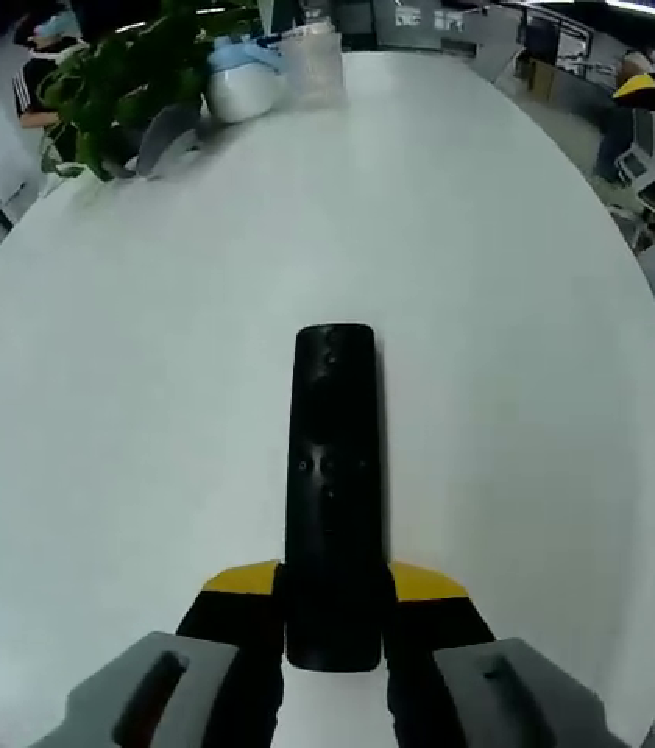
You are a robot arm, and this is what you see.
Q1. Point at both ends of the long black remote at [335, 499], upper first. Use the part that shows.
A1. [336, 324] and [333, 671]

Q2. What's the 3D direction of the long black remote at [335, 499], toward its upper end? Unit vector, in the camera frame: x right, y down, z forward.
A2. [0.02, -0.89, 0.45]

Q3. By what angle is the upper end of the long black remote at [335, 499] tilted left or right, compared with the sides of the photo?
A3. 1 degree right

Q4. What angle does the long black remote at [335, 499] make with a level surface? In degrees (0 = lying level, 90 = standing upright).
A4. 0 degrees

